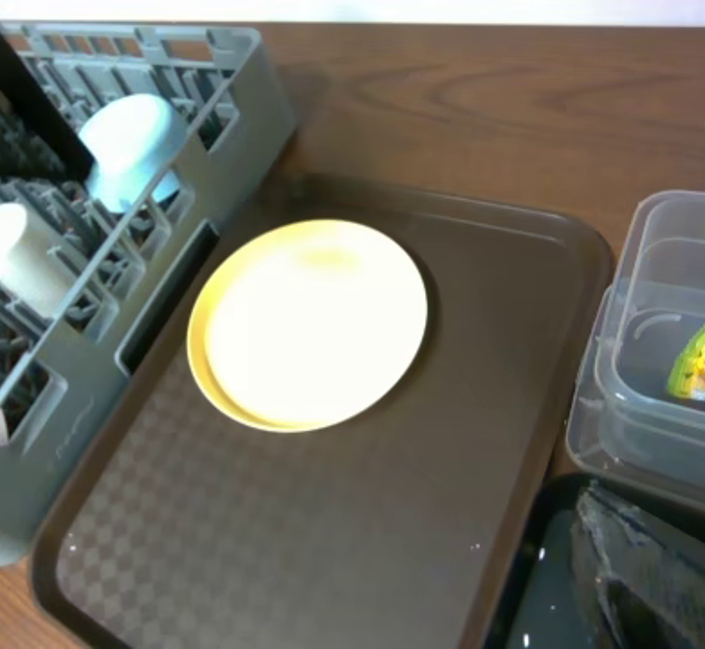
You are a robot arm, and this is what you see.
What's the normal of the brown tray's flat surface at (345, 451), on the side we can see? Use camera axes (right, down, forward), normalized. [-0.18, -0.50, -0.85]
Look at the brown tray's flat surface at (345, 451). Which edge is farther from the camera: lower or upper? The upper edge.
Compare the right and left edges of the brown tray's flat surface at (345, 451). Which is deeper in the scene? The left edge.
